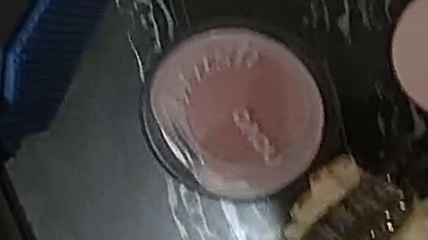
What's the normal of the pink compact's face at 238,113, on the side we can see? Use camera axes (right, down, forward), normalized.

[-0.20, -0.01, -0.98]

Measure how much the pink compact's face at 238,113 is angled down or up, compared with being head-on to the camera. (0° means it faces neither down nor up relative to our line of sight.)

1 degree up.

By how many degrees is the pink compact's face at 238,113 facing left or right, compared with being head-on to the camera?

9 degrees left.

